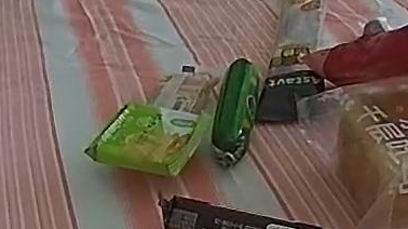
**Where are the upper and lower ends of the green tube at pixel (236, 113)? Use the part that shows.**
(248, 58) and (224, 167)

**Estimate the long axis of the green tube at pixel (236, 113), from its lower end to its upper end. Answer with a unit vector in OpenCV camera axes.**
[0.17, -0.62, 0.77]

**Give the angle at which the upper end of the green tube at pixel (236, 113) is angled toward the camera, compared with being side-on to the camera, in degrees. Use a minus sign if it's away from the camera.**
-52

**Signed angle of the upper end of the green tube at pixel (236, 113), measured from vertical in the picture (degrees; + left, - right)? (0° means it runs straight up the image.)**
-12

